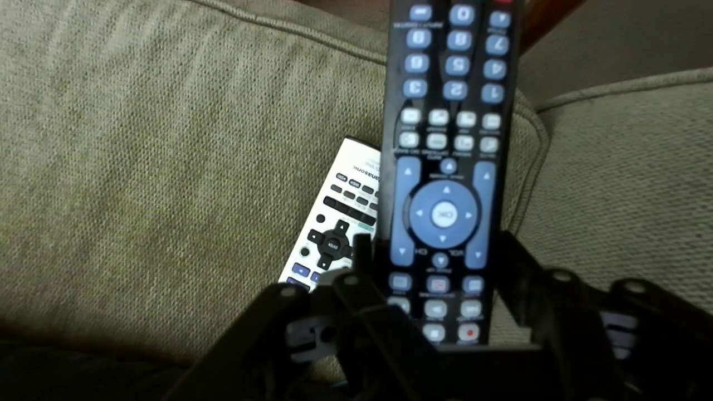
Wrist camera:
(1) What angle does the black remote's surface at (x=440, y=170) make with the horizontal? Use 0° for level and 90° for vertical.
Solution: 8 degrees.
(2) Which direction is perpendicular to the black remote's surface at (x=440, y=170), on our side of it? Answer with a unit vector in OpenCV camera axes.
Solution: (-0.03, 0.13, -0.99)
